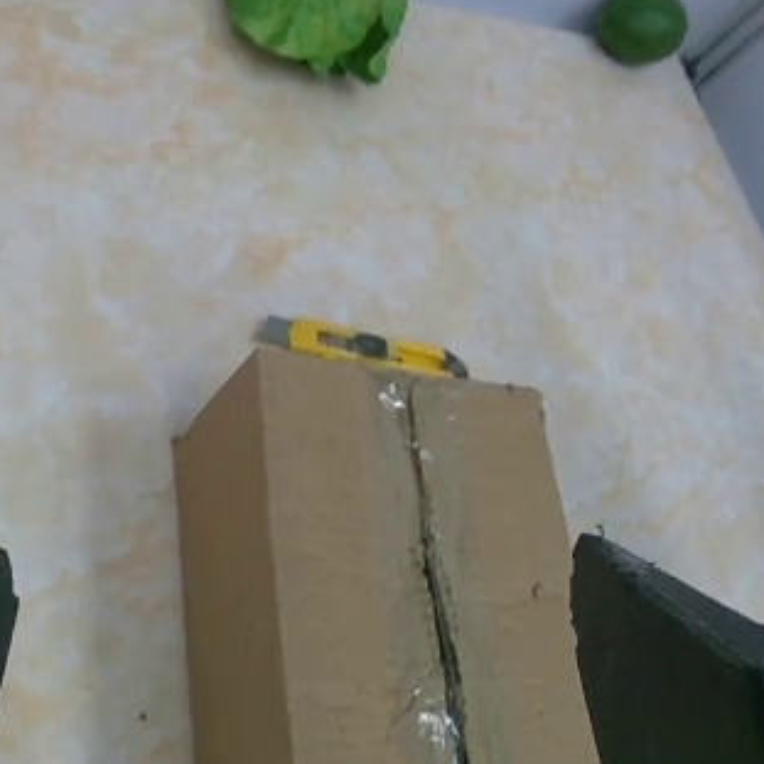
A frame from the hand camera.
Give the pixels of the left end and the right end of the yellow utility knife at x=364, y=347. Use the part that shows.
x=260, y=326 and x=469, y=367
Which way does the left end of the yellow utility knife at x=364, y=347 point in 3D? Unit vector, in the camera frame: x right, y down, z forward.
x=-0.84, y=-0.15, z=-0.52
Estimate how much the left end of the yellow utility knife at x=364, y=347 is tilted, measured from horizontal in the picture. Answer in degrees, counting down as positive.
-11
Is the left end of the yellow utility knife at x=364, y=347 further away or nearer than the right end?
nearer
